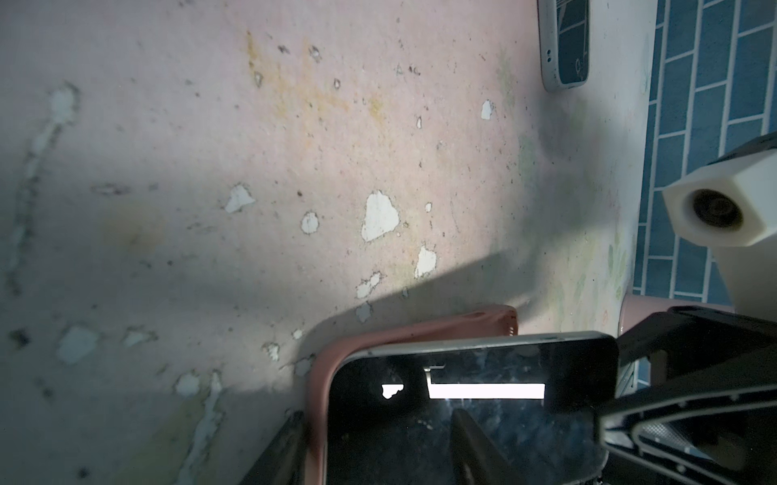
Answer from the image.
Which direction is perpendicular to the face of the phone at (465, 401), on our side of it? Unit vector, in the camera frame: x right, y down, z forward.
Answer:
x=0.37, y=-0.02, z=-0.93
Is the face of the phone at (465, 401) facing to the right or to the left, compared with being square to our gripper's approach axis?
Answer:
right
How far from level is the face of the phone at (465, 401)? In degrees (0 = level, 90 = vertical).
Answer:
20°
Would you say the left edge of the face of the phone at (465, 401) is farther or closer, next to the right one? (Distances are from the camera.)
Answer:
closer
